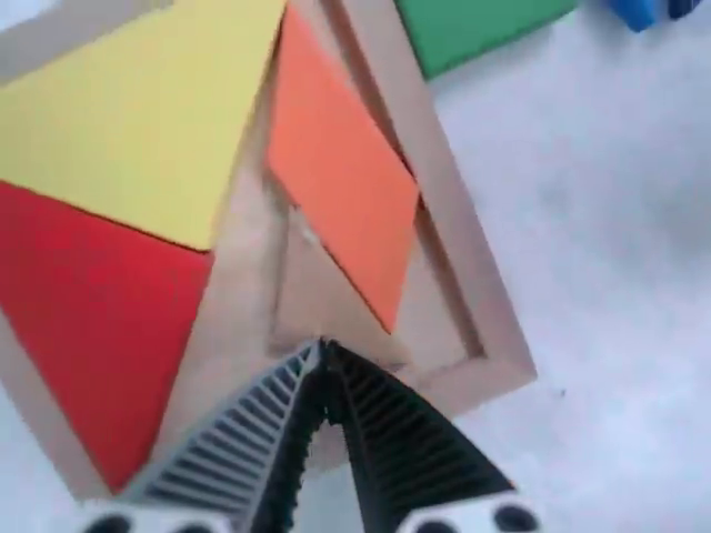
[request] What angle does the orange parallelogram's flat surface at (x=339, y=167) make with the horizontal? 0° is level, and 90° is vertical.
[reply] 1°
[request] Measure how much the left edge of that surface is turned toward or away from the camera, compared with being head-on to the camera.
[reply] 3° toward the camera
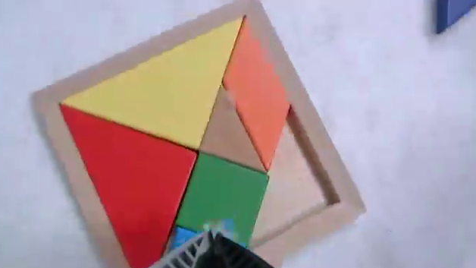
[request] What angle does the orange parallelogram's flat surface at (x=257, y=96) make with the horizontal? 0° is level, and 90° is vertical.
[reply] 4°
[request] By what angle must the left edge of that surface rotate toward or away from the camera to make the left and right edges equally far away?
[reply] turn it 11° away from the camera
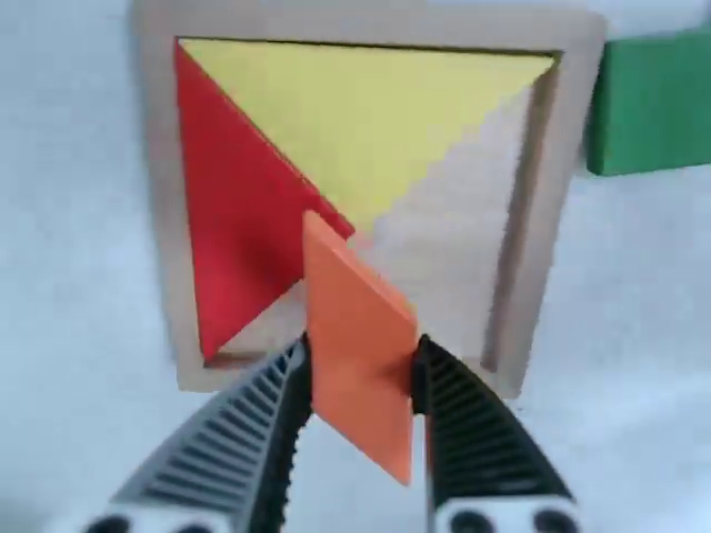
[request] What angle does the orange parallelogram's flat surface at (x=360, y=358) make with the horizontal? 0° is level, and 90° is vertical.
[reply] 4°
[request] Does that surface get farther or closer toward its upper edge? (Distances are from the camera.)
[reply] closer
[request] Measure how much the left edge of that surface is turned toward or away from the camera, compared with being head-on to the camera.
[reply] 2° away from the camera
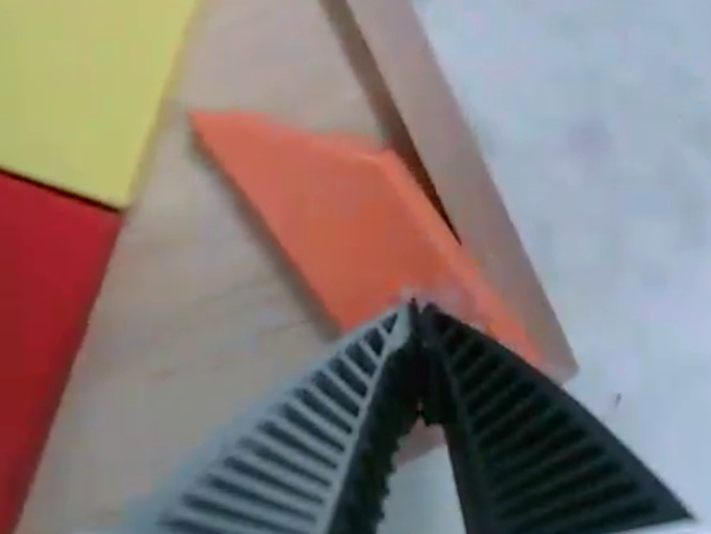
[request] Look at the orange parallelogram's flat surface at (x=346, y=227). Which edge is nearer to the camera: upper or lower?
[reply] the upper edge
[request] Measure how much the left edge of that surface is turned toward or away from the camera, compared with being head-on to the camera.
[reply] 4° away from the camera
